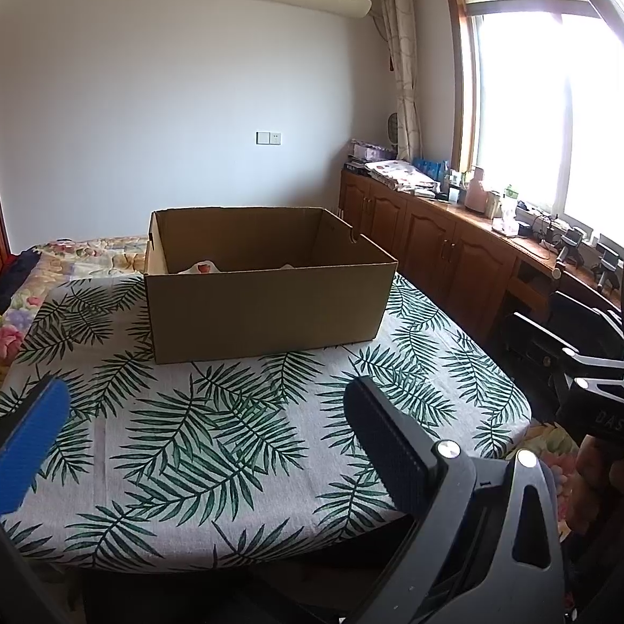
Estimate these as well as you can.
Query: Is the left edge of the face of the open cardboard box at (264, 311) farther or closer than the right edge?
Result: closer
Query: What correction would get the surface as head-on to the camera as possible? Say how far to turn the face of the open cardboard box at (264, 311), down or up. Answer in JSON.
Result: {"turn": "up", "degrees": 37}
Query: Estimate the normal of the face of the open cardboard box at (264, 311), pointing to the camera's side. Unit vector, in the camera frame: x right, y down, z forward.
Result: [0.37, 0.59, -0.72]
